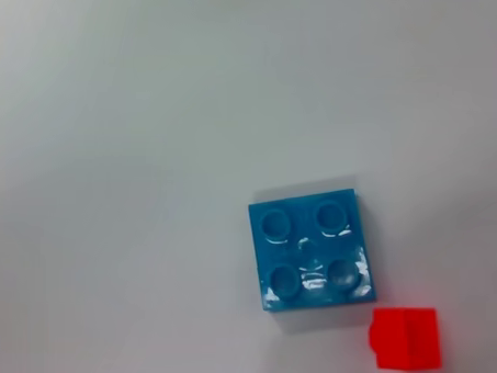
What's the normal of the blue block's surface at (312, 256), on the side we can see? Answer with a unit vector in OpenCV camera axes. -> x=-0.19, y=-0.18, z=-0.96
